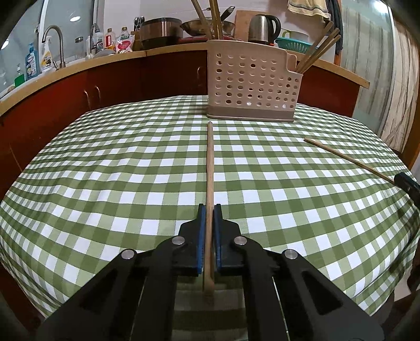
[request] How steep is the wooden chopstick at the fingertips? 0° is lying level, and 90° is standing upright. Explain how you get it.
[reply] Ends: lower (208,295); upper (210,121)
Axis, upper to lower (right, down, forward): (-0.01, 0.64, -0.77)
Up: (0.01, -0.77, -0.64)
Result: 0°
